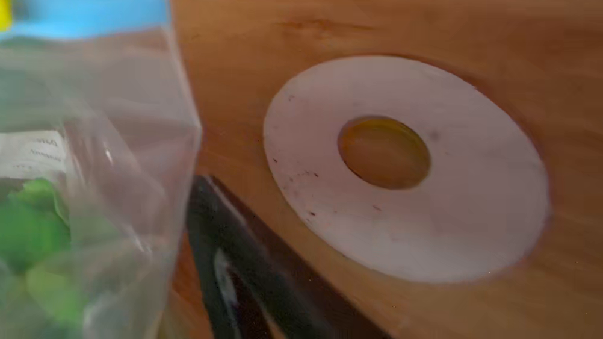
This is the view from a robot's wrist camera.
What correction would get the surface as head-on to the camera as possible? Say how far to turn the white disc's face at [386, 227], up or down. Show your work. Normal (right, down, forward): x=-0.11, y=-0.34, z=-0.93
Result: Turn it 16 degrees down
